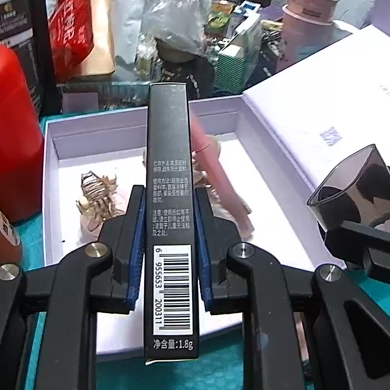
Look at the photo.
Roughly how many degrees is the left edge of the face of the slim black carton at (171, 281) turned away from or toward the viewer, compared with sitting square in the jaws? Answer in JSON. {"direction": "away", "degrees": 1}
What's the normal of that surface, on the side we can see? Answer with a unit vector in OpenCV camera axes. x=0.08, y=-0.31, z=-0.95
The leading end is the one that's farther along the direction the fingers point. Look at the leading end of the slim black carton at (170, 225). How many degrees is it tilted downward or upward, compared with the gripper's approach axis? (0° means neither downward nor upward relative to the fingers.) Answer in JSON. {"direction": "up", "degrees": 40}
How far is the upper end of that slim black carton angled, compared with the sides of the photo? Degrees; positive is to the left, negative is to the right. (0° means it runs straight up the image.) 0
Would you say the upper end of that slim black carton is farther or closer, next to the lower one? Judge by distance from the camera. Farther.
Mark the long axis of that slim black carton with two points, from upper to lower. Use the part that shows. (169, 83) and (170, 364)
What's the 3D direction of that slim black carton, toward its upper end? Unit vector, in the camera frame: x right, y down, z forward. x=-0.04, y=-0.94, z=0.33
